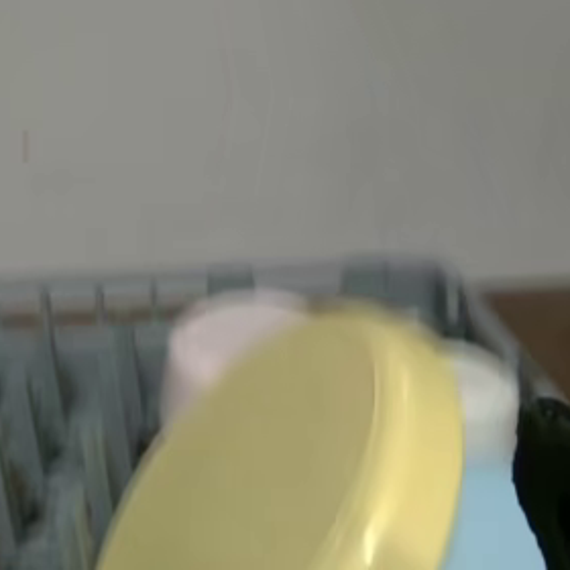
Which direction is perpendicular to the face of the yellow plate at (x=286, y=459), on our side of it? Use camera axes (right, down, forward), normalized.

[-0.68, -0.63, -0.38]

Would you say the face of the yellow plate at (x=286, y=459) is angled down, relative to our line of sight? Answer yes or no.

no

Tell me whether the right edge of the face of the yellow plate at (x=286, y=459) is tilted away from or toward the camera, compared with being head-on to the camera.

toward

